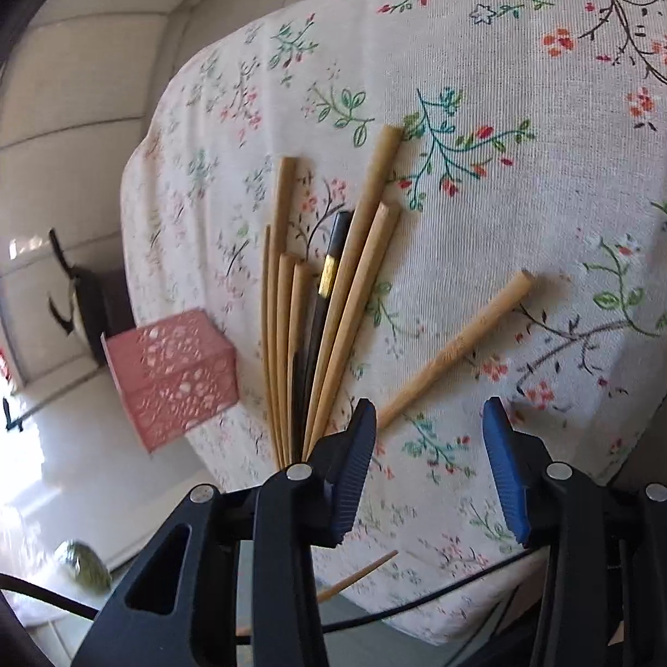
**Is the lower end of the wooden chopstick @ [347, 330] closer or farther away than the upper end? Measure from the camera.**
farther away

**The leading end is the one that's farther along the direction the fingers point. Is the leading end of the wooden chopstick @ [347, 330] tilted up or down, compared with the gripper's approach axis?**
down

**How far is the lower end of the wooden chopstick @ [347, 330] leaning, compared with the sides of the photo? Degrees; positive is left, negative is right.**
18

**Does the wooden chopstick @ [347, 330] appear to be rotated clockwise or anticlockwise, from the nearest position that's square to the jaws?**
clockwise

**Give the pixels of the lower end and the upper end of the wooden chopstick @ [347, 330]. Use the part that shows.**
[311, 458] and [391, 204]

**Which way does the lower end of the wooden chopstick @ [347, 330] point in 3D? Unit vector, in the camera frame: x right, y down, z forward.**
(-0.21, 0.74, 0.63)

